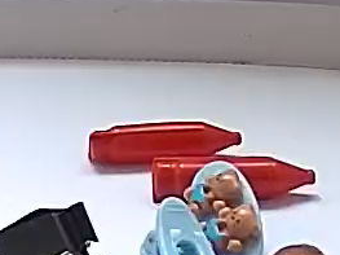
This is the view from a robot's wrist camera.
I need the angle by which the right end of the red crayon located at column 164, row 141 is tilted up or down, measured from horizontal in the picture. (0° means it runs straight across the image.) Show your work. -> Ends: right column 241, row 135; left column 88, row 148
Result: Up by 5 deg.
